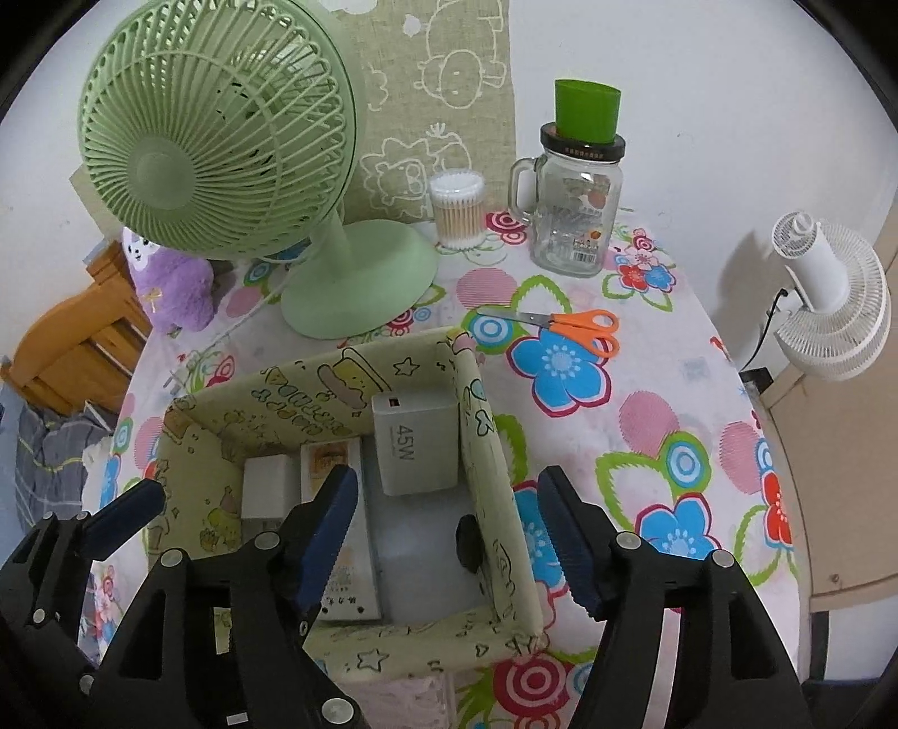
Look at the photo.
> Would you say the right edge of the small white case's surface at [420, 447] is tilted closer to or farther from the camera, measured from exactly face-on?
Farther.
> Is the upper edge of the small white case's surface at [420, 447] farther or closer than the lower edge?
Closer.
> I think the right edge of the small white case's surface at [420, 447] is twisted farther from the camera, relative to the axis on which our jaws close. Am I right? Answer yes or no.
Yes.
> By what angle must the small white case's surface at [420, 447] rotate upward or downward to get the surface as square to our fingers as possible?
Turn it 6° up.
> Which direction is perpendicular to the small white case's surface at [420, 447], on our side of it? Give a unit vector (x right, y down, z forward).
[0.22, 0.29, -0.93]
